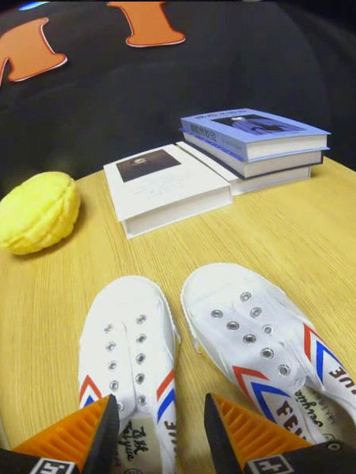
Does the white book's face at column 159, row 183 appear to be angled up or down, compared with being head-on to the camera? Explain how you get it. Normal (right, down, forward): (-0.24, -0.73, -0.64)
Result: Up.
